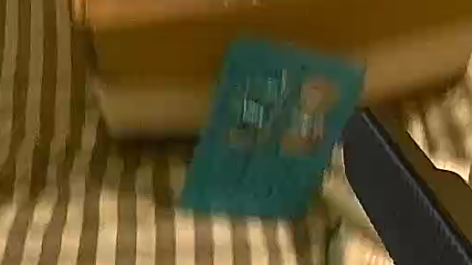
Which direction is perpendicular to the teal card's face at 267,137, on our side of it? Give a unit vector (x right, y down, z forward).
(0.15, 0.47, -0.87)

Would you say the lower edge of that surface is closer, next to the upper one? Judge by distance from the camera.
no

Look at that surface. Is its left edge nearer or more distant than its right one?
nearer

